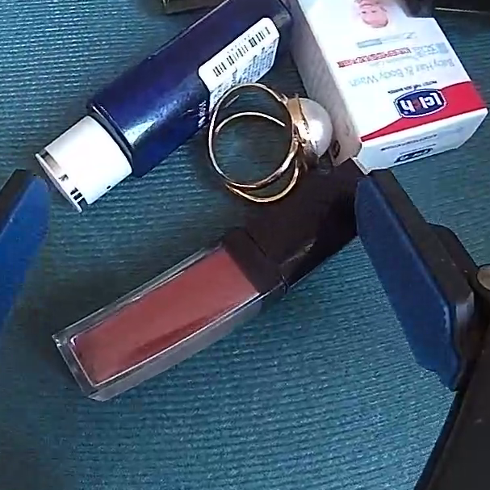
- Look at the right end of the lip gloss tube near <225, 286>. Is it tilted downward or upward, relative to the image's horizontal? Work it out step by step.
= Ends: right <366, 178>; left <75, 379>
Result: Upward.
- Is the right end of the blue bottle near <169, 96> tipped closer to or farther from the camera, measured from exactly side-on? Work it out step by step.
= Ends: right <280, 0>; left <58, 191>
Axis, left to right (right, down, forward): [0.70, -0.70, 0.15]
Result: Farther from the camera.
